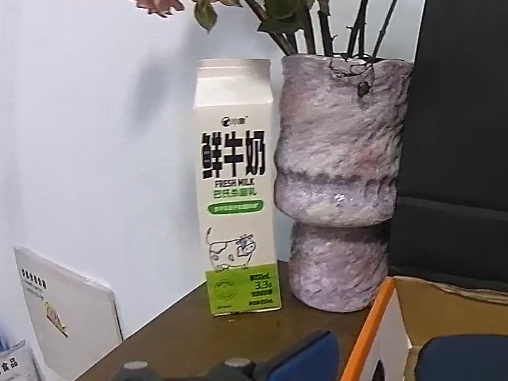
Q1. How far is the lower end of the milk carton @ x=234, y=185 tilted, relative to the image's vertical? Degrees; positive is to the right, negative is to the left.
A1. 2

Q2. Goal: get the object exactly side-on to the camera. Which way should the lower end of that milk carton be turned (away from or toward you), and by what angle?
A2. Turn it 14 degrees toward me

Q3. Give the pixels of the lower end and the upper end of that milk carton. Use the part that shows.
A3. x=244, y=312 and x=236, y=58

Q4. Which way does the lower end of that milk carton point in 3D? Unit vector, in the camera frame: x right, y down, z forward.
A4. (0.03, 0.97, 0.23)

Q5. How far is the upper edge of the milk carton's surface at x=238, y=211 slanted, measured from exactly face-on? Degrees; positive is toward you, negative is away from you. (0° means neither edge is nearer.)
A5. 17

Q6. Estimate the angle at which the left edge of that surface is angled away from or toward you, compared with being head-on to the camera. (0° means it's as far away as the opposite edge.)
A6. 2 degrees toward

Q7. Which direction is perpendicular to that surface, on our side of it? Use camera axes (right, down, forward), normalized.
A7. (0.06, 0.25, -0.97)

